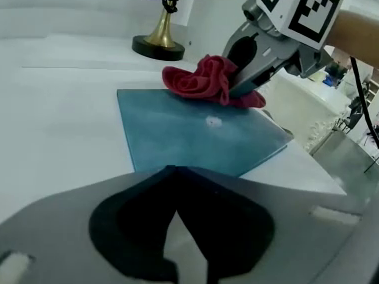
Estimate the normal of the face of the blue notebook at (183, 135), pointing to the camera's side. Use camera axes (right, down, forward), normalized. (0.33, -0.62, -0.71)
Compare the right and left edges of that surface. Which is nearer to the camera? Left
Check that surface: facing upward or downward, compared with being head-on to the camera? Up
